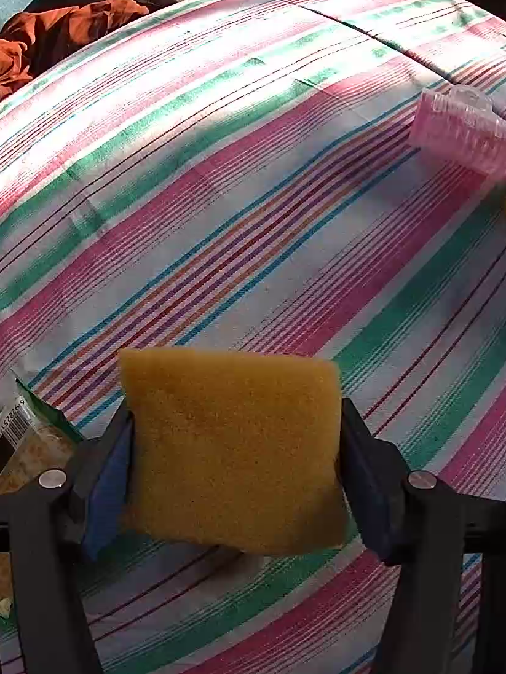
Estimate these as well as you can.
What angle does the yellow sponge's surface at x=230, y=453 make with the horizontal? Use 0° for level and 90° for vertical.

2 deg

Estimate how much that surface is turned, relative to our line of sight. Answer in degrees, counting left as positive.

8

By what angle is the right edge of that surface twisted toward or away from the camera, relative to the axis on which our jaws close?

toward by 7 deg

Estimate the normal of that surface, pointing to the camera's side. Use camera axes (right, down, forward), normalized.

(-0.08, -0.32, -0.94)

